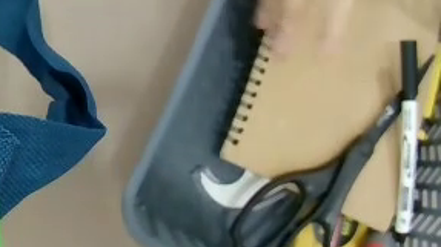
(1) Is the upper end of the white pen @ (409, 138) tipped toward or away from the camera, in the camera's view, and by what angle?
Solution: toward the camera by 6 degrees
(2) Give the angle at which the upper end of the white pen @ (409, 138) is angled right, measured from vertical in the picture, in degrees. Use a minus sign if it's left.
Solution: 2
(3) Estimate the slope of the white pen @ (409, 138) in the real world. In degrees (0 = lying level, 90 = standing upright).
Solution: 9 degrees
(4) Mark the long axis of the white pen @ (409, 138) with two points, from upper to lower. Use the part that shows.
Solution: (409, 40) and (401, 235)
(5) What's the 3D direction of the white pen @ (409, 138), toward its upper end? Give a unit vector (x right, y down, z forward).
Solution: (0.00, -1.00, -0.08)
